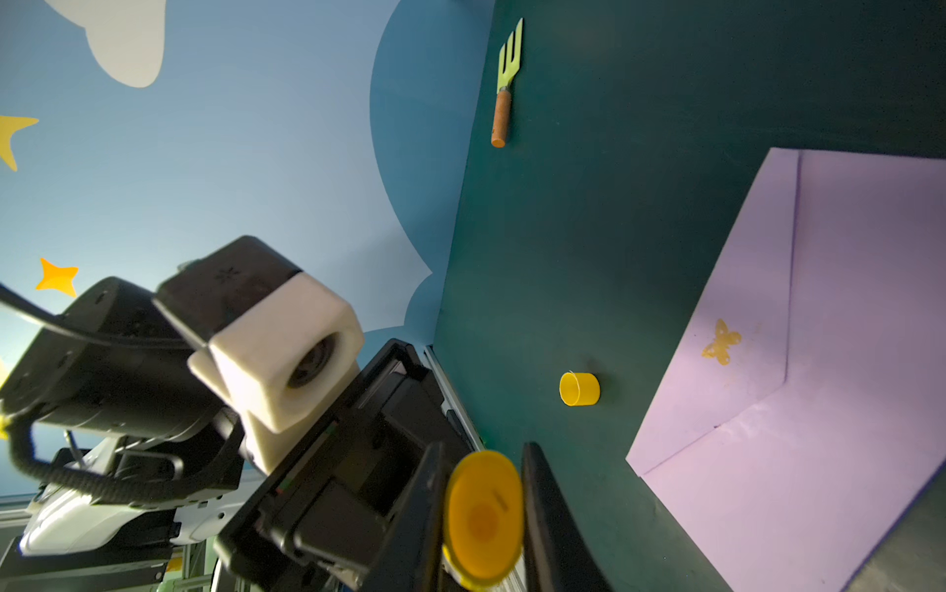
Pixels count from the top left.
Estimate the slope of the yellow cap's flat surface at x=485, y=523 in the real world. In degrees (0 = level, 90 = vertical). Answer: 68 degrees
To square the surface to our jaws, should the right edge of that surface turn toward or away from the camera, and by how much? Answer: turn it toward the camera by 3 degrees
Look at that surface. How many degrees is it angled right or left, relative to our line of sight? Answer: right by 4 degrees
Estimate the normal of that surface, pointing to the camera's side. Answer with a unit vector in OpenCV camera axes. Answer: x=0.05, y=-0.44, z=-0.90
